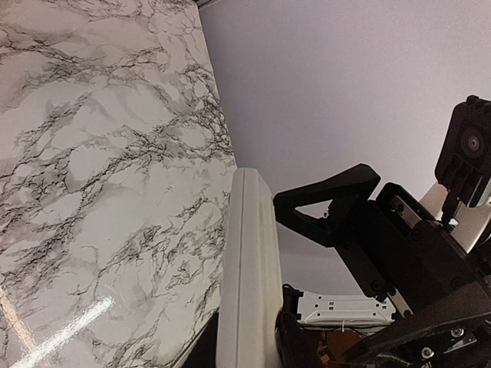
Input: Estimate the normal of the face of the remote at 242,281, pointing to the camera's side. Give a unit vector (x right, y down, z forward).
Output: [-0.18, -0.81, -0.55]
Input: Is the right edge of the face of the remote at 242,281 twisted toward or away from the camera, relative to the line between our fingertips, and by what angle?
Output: 8 degrees toward
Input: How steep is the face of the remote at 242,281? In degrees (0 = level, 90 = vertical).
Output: 78 degrees
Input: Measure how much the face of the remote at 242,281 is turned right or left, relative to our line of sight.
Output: 13 degrees left
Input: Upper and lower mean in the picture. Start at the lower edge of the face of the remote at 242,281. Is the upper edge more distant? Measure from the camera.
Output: yes
